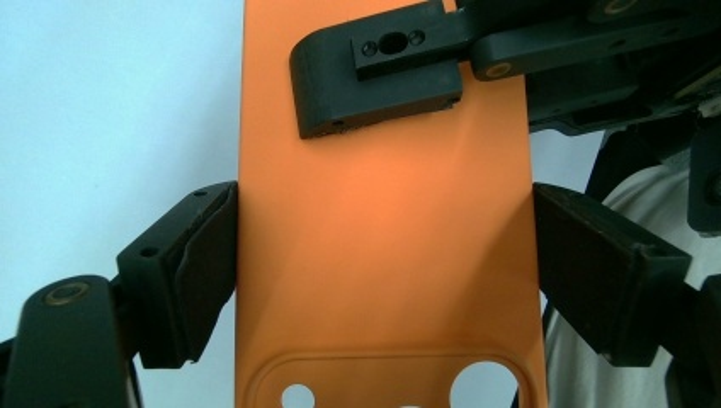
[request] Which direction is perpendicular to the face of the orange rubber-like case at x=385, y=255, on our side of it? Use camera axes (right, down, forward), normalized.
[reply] (0.01, -0.14, -0.99)
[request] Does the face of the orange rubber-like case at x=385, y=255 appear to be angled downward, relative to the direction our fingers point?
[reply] No
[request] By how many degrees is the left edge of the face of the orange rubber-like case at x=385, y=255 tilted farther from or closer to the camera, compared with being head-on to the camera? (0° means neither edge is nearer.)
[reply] Closer to the camera by 4°
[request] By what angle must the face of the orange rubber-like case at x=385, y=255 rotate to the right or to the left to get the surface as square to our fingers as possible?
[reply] 0°
